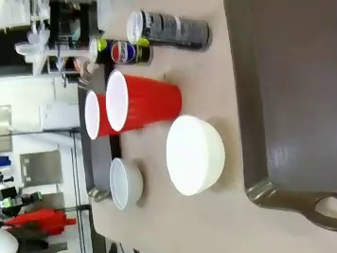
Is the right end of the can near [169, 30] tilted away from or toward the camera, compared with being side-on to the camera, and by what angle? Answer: 27 degrees away from the camera
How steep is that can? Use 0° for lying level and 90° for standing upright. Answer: 86 degrees
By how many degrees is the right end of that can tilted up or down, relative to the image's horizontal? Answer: 10 degrees down
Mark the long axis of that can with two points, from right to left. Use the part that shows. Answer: [210, 39] and [127, 24]
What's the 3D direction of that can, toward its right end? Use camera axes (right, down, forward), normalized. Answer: (0.88, 0.04, 0.48)
